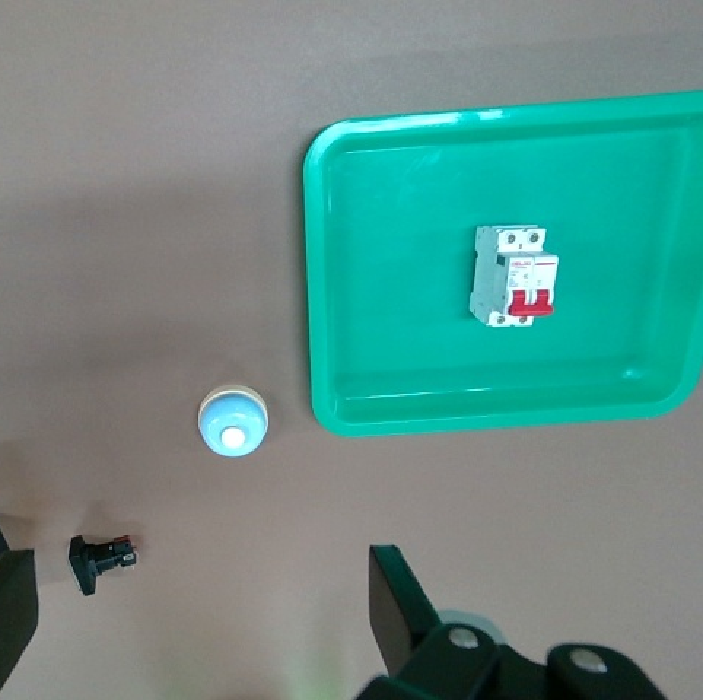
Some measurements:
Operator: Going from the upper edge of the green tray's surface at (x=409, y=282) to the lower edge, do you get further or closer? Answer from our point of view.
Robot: Further
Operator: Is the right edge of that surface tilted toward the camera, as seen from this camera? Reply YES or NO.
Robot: NO
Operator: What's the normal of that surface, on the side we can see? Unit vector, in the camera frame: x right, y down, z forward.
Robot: [0.18, 0.34, -0.92]
